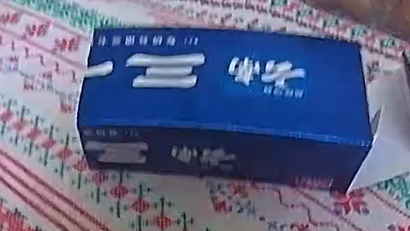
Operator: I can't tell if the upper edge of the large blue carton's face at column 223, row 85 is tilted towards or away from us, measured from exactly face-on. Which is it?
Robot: away
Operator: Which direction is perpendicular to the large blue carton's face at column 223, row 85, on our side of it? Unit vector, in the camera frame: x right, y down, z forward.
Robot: x=0.00, y=-0.63, z=-0.77
